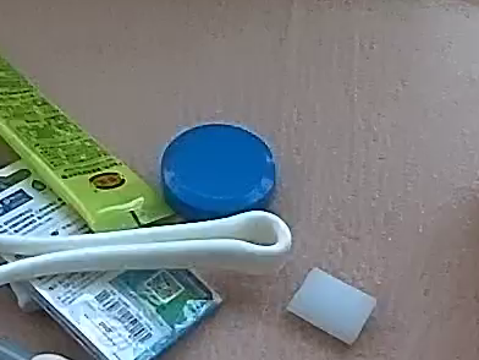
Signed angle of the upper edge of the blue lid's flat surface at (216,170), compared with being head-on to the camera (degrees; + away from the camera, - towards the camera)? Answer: 40
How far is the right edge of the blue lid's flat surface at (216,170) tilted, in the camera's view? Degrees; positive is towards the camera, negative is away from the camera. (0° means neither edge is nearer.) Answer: -3
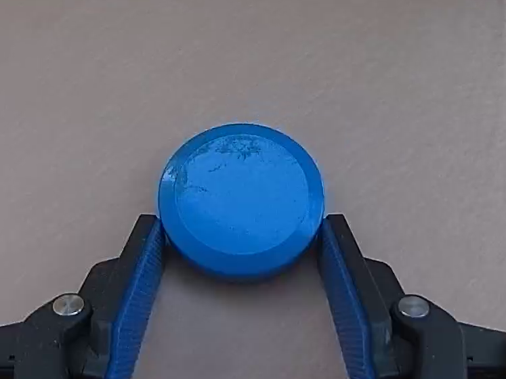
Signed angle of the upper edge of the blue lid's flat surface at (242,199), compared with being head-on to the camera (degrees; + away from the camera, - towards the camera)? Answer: 21
